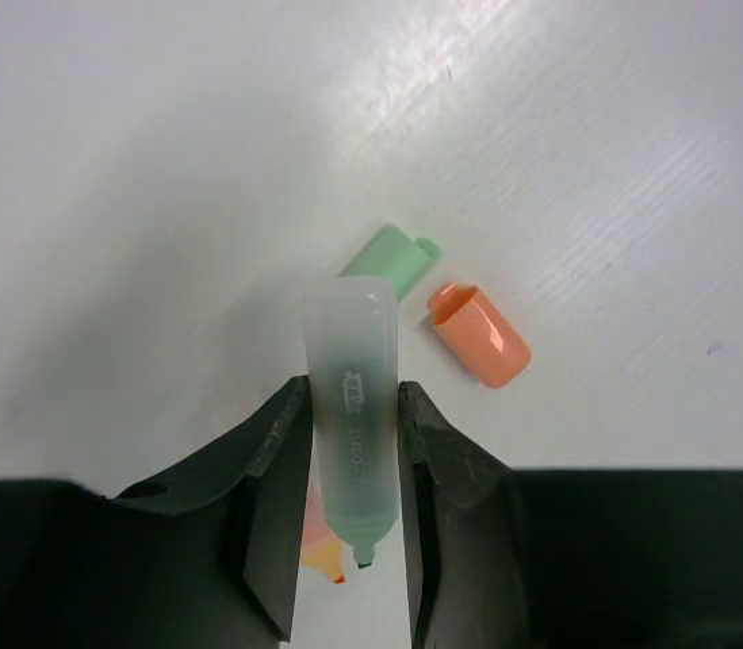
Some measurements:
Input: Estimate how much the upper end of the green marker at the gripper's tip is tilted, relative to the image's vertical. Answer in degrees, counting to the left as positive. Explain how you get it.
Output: Ends: upper x=346, y=277; lower x=364, y=567
Result: 4
